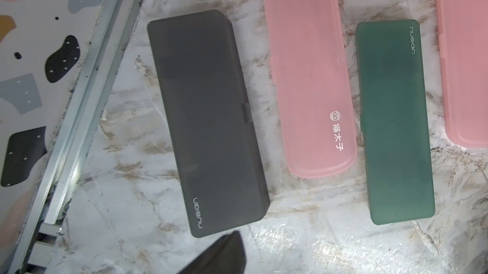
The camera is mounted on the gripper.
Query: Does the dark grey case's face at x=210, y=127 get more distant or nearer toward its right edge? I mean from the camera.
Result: Nearer.
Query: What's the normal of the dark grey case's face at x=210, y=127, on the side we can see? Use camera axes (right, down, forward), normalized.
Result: (-0.29, 0.08, -0.95)
